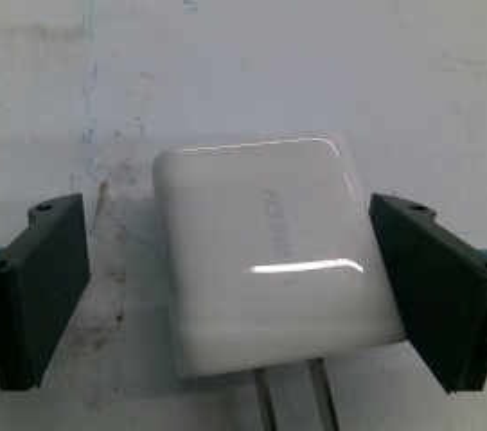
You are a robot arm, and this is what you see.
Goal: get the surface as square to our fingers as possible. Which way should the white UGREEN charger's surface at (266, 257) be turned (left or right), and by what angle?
turn it left by 3°
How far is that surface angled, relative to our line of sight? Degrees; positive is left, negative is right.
-13
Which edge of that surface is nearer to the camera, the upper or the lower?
lower
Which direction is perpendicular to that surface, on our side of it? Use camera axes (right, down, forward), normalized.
x=0.16, y=-0.33, z=-0.93
